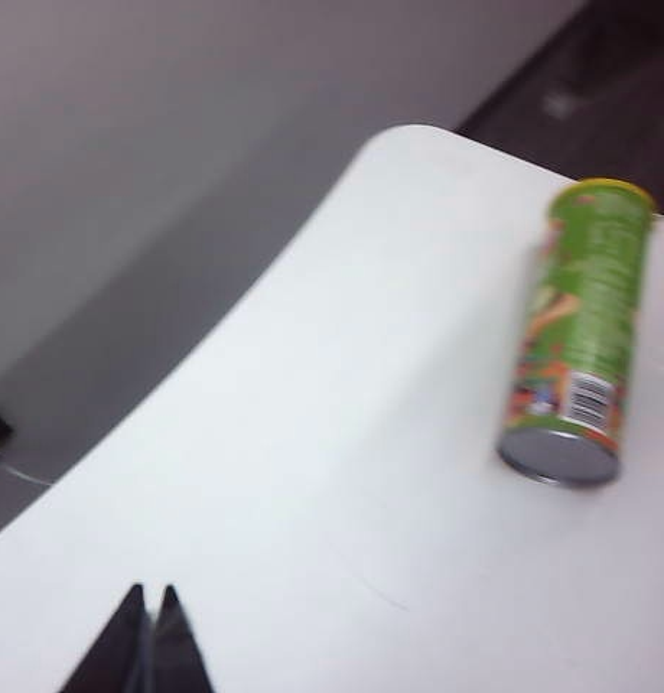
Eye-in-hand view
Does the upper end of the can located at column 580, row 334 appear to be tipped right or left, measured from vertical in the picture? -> Right.
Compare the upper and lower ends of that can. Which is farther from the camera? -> Upper.
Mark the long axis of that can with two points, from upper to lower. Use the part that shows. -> column 604, row 179 and column 557, row 483
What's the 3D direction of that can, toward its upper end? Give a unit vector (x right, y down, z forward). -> (0.28, -0.83, 0.48)
